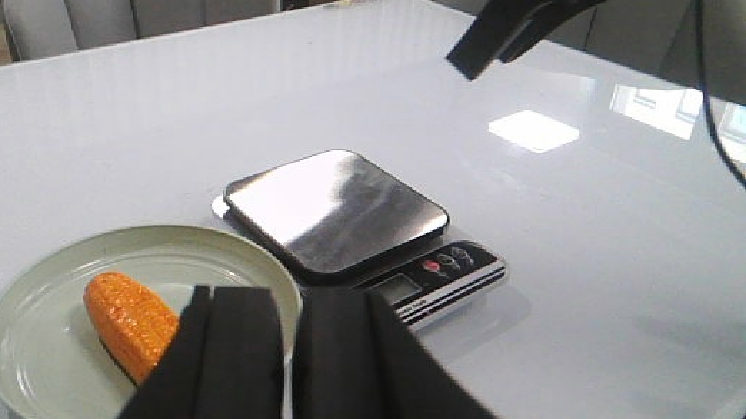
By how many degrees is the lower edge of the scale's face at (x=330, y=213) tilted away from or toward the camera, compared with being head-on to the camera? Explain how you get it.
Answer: Normal (right, down, forward): (0.10, -0.84, -0.54)
Result: toward by 57 degrees
